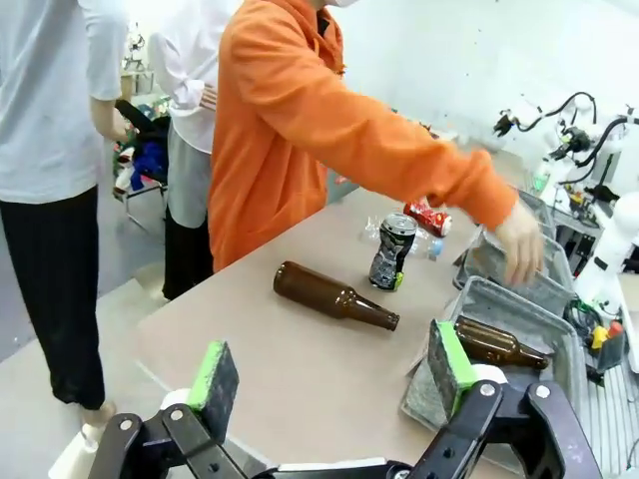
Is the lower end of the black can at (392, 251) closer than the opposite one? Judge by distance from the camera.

Nope

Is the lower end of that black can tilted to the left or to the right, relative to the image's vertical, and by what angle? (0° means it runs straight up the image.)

17 degrees to the left

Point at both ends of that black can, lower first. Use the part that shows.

(380, 289) and (403, 214)

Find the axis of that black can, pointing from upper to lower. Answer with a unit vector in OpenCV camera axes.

x=-0.13, y=0.82, z=0.56

